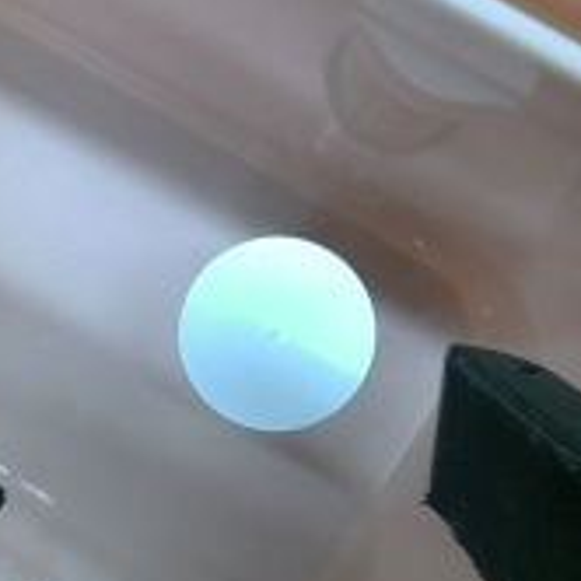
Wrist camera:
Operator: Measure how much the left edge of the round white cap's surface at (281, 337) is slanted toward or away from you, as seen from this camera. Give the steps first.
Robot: Normal (right, down, forward): [0.08, 0.00, -1.00]
Result: Toward by 4 degrees.
